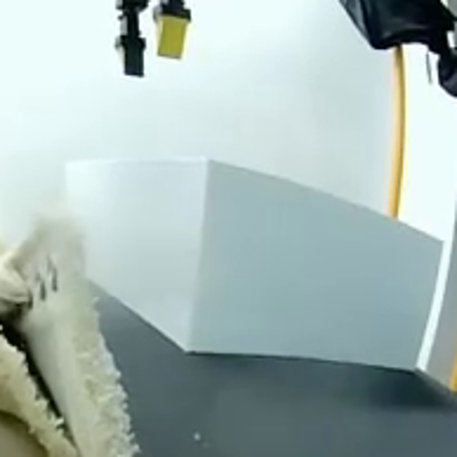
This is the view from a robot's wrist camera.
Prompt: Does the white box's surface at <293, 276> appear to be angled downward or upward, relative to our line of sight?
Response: down

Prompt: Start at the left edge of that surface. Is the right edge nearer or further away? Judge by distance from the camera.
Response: further away

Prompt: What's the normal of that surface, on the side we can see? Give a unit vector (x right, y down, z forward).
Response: x=0.52, y=0.13, z=-0.84

